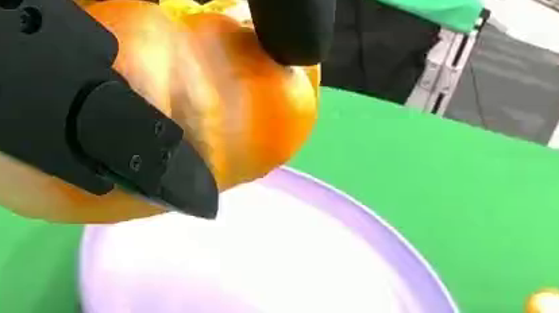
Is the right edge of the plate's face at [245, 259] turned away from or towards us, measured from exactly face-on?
Away from us
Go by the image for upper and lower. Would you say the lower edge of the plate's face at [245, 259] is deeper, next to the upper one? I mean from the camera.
No
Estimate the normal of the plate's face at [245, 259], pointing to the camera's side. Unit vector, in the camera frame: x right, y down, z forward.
x=0.32, y=-0.80, z=-0.51
